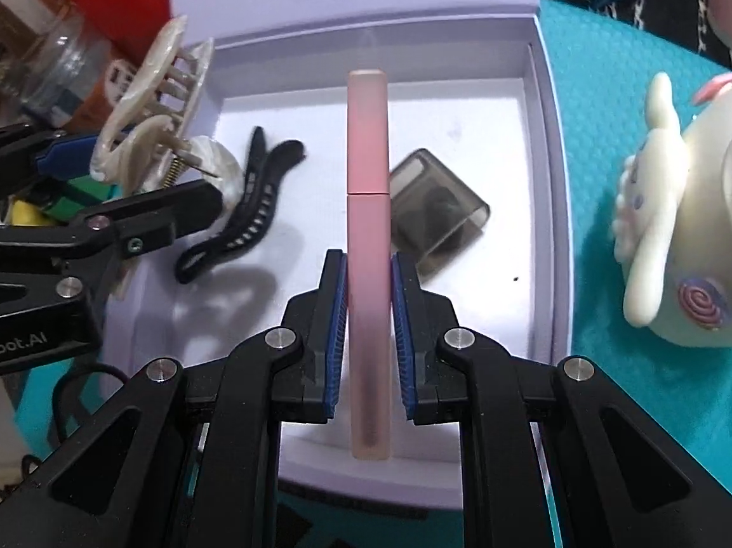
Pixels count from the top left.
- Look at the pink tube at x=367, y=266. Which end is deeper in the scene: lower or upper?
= lower
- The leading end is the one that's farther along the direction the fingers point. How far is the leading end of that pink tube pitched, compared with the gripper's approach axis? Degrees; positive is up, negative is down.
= 66
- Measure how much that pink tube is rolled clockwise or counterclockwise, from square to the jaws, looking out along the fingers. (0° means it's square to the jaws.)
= counterclockwise by 1 deg
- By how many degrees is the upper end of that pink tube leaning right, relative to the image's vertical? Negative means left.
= -1
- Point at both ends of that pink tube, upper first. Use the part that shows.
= x=366, y=70 and x=369, y=459
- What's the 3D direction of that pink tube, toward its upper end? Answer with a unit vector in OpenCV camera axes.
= x=-0.01, y=-0.99, z=-0.13
